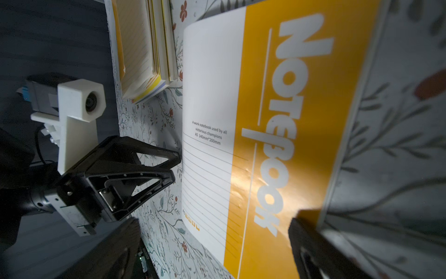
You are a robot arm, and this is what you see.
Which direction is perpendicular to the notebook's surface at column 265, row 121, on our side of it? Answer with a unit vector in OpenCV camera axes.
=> (-0.65, 0.16, -0.74)
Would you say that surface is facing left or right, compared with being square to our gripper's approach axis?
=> left
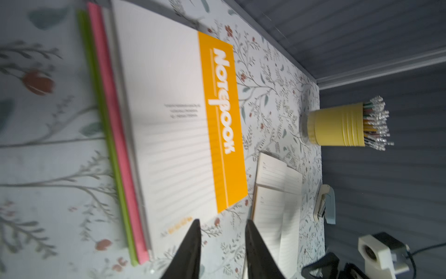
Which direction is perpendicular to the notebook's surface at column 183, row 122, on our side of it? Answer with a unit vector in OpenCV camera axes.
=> (0.69, 0.00, -0.72)
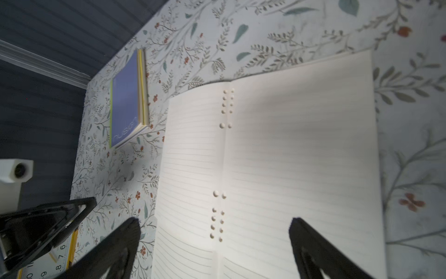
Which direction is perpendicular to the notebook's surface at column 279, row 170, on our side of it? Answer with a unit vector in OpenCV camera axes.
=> (-0.51, -0.18, -0.84)
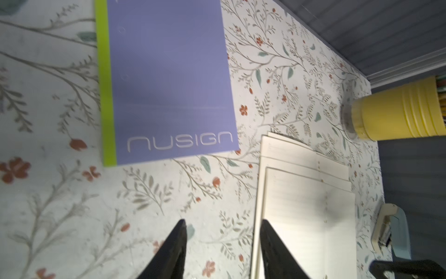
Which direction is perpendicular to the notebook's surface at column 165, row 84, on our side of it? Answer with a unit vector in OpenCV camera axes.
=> (0.53, -0.13, -0.84)
